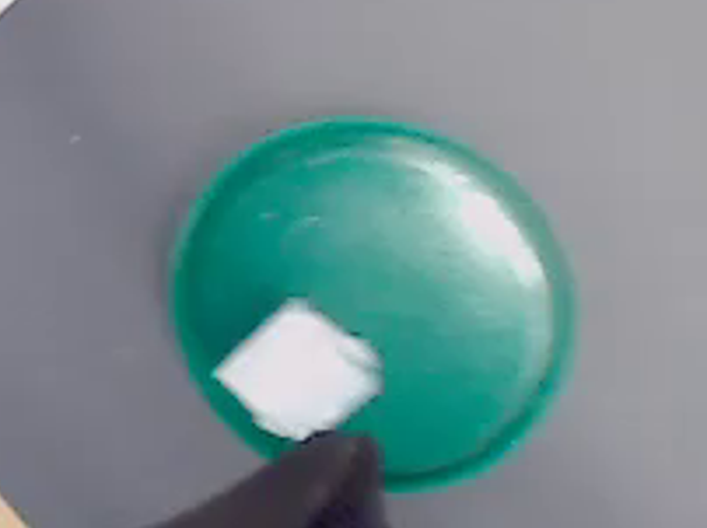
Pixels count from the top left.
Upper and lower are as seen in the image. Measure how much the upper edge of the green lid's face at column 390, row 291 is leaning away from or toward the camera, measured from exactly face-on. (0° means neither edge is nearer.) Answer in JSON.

{"direction": "toward", "degrees": 9}

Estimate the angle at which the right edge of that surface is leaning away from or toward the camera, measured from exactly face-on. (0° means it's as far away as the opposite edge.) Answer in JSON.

{"direction": "toward", "degrees": 5}

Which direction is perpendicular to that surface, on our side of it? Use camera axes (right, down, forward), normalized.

(-0.12, 0.14, -0.98)

